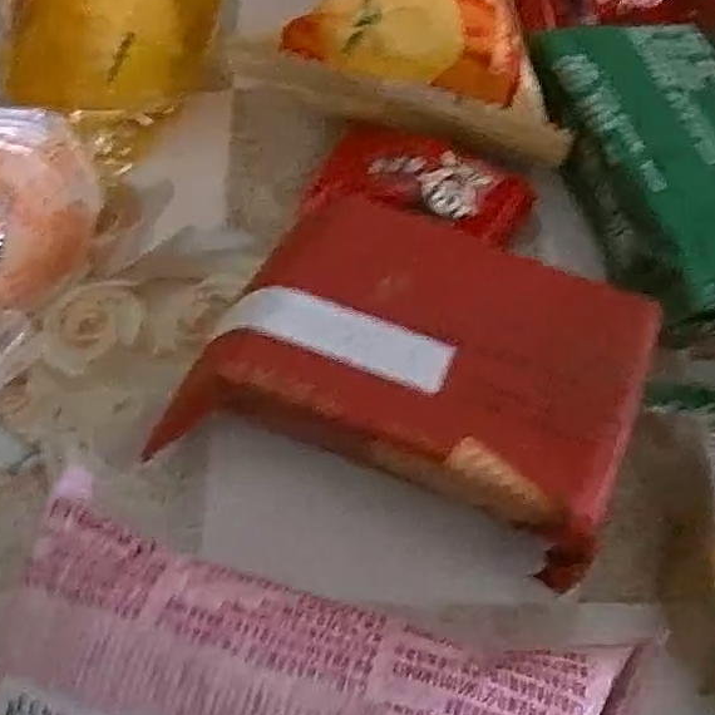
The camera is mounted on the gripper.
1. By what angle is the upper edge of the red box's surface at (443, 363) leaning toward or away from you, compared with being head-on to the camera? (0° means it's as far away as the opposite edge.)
away from me by 22 degrees
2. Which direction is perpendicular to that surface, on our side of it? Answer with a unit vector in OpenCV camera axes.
x=-0.01, y=-0.38, z=-0.92
